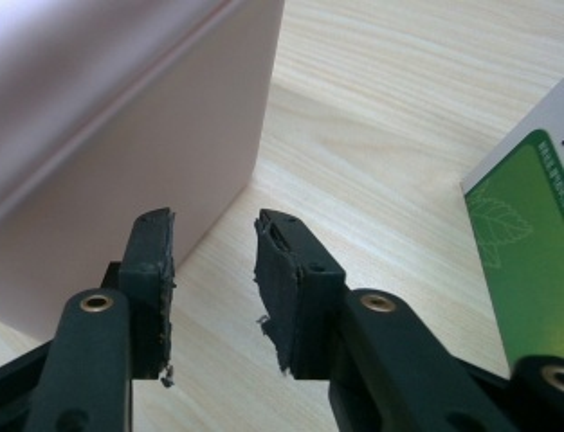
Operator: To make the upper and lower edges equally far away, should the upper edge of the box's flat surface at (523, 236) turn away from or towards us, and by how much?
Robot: Turn it 7° towards us
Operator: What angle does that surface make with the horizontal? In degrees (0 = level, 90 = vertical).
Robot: 90°
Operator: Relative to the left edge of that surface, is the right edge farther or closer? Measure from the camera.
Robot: Closer
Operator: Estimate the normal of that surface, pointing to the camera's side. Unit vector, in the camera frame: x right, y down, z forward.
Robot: x=-0.99, y=-0.08, z=-0.13
